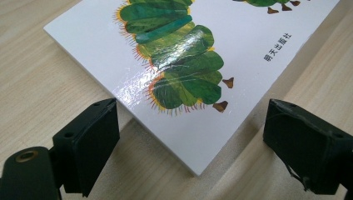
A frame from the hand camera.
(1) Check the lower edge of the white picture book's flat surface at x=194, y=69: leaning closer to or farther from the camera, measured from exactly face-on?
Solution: closer
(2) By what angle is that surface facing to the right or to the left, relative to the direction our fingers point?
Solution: left by 3 degrees
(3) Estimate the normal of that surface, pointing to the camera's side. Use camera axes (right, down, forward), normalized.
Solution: [-0.04, -0.36, -0.93]
